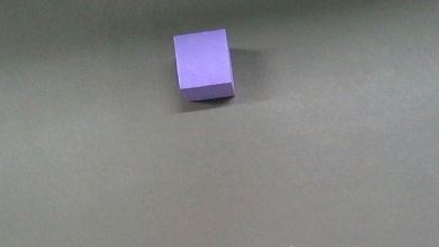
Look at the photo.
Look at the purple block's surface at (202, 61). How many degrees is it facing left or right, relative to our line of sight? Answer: 9 degrees left
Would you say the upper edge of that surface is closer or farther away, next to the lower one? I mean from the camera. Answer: farther away
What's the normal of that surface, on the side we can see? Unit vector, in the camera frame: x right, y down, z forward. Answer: (-0.11, -0.17, -0.98)
